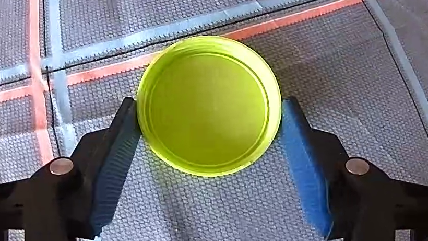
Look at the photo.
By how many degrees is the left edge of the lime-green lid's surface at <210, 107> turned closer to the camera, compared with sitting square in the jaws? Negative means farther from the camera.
-1

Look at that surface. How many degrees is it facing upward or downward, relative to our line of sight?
11° up

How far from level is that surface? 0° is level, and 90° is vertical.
5°

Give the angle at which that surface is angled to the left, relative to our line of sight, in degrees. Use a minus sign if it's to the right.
0

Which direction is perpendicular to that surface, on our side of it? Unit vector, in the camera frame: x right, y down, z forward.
(0.02, -0.15, -0.99)

